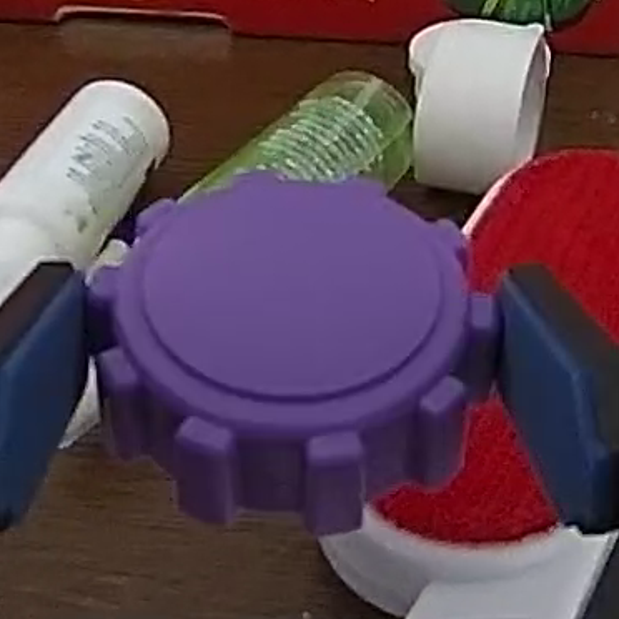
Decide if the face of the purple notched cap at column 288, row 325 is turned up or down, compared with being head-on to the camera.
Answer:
up
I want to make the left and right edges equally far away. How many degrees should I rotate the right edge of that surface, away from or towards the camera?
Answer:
turn it towards the camera by 2 deg
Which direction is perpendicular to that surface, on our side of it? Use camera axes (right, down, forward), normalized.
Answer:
x=0.04, y=-0.65, z=-0.76
